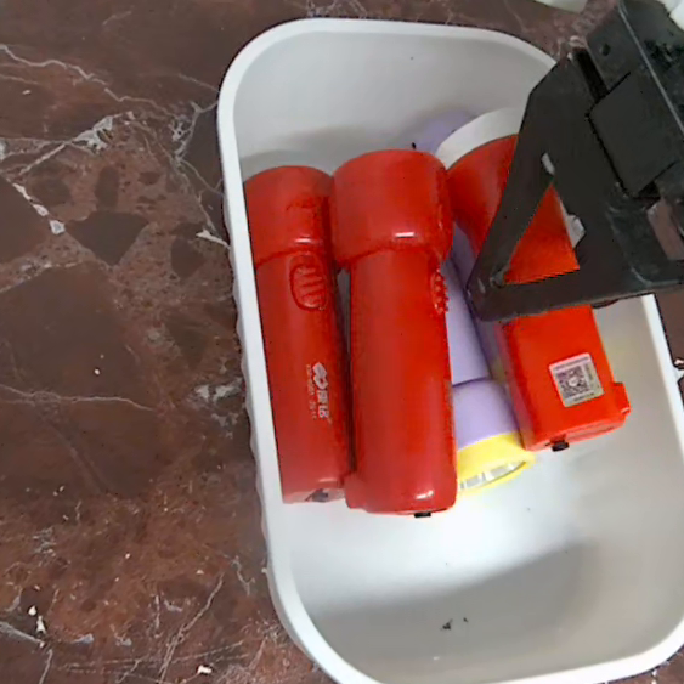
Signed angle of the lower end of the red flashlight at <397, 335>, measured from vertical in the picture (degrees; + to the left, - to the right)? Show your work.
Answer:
Ends: lower <407, 515>; upper <386, 150>
Result: -3
